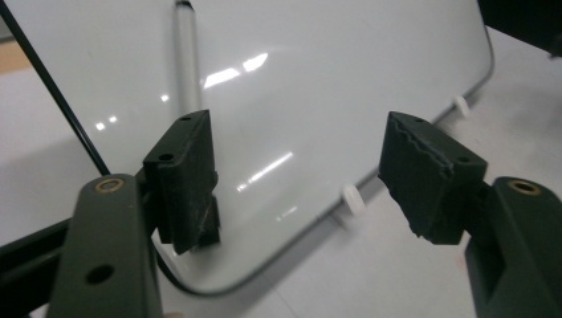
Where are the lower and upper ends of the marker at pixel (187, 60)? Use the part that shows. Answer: (191, 114) and (182, 0)
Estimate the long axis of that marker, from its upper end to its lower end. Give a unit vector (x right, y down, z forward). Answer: x=0.09, y=1.00, z=-0.03
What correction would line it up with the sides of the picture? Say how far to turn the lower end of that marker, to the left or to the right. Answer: turn it to the left by 4 degrees
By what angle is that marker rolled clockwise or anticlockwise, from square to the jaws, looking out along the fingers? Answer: anticlockwise by 5 degrees
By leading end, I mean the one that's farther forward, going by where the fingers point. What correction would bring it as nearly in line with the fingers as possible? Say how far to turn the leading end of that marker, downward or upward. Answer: turn it downward by 71 degrees
